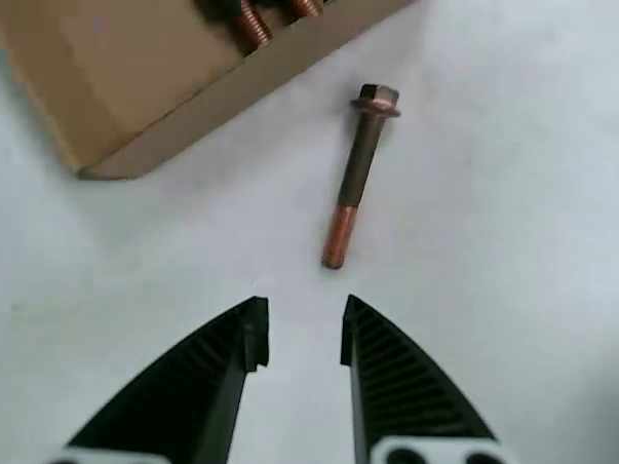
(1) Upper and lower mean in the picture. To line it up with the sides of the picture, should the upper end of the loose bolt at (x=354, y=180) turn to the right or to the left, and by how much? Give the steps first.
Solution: Ends: upper (x=381, y=84); lower (x=328, y=268)
Result: Turn it 16° left.
